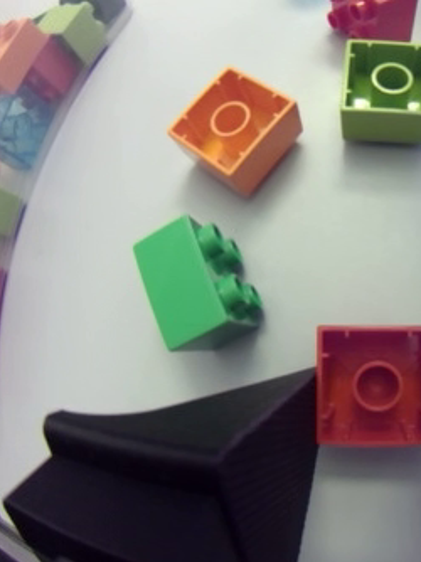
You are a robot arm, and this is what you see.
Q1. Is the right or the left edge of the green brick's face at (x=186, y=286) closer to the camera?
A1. right

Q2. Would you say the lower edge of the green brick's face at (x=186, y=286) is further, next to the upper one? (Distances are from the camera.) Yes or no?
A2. no

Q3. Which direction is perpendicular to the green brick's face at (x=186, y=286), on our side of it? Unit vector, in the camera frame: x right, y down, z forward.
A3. x=-0.37, y=-0.16, z=-0.91

